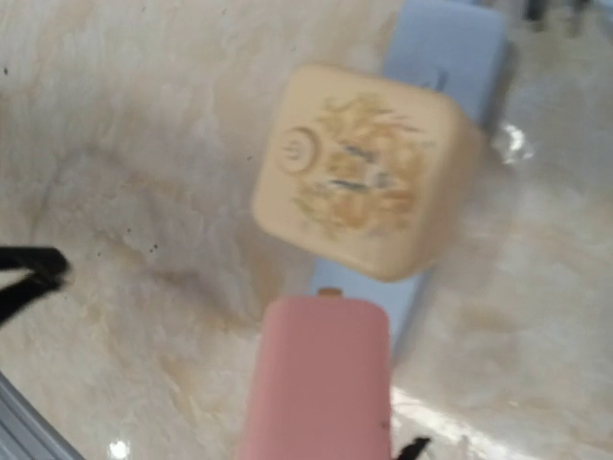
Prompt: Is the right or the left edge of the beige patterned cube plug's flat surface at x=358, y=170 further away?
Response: the left edge

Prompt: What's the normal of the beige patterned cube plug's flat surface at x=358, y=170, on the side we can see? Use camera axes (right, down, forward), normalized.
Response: x=-0.47, y=0.04, z=-0.88

